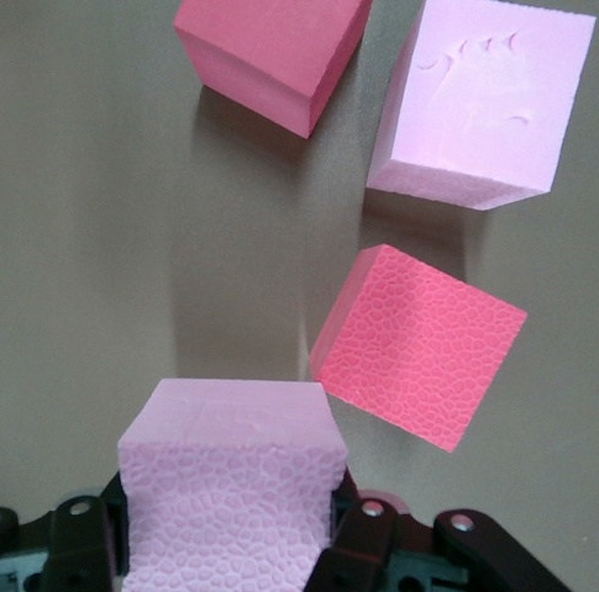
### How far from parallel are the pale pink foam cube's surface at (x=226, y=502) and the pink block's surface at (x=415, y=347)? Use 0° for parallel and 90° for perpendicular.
8 degrees

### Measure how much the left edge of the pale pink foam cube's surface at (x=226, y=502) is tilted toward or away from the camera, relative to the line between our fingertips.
Toward the camera by 2 degrees

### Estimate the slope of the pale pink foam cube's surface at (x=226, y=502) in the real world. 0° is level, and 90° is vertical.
8 degrees

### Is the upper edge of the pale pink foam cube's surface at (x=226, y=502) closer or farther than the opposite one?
Closer

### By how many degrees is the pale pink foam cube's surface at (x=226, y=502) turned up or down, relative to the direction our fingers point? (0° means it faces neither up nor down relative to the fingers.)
Down by 5 degrees

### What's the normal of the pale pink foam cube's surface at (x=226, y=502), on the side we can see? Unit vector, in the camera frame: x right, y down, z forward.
(0.10, 0.16, -0.98)

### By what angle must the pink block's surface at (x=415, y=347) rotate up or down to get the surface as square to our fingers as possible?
Turn it down by 1 degree

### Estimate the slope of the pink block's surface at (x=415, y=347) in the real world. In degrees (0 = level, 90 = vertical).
1 degree

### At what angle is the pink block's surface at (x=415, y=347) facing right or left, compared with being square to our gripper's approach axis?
Left by 3 degrees

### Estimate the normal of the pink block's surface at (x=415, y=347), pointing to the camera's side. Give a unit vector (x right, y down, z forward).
(0.00, 0.06, -1.00)

